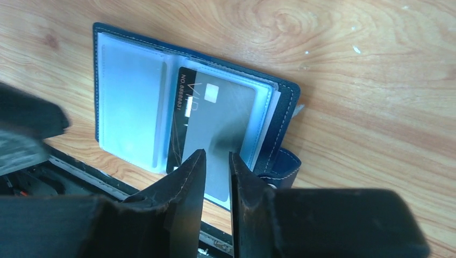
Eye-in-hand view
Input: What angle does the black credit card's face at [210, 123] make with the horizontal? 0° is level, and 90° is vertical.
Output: 1°.
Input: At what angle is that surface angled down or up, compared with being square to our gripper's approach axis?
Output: Up by 30°.
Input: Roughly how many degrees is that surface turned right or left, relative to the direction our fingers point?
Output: Left by 23°.
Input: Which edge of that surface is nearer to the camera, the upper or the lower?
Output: The upper edge.
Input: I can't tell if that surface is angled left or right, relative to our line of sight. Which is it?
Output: Left.
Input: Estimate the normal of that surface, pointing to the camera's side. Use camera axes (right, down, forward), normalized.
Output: [-0.35, 0.33, -0.88]
